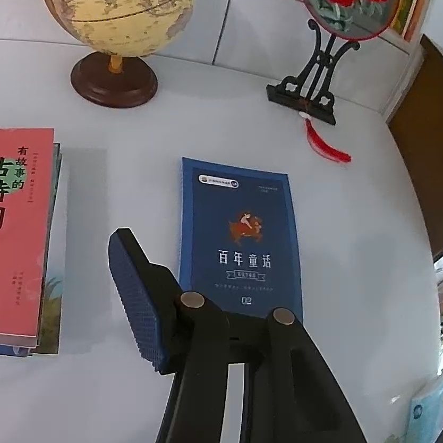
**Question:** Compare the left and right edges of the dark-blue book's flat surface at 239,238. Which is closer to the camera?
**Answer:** left

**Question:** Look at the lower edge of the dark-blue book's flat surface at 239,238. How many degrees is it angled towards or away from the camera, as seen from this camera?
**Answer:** 28° towards

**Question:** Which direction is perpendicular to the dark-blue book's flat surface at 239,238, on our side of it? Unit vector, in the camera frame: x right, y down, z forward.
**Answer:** (0.38, -0.47, -0.79)

